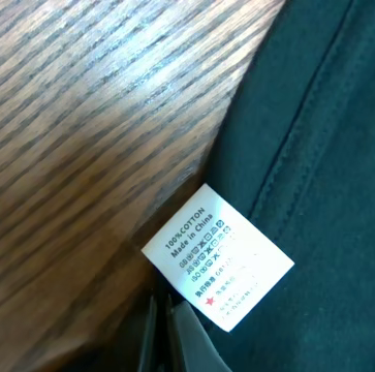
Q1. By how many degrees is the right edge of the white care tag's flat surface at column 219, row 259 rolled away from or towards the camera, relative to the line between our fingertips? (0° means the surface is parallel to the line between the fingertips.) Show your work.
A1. Normal (right, down, forward): [0.13, 0.04, -0.99]
Line between the fingertips: [1.00, 0.01, 0.08]
Result: 3° away from the camera

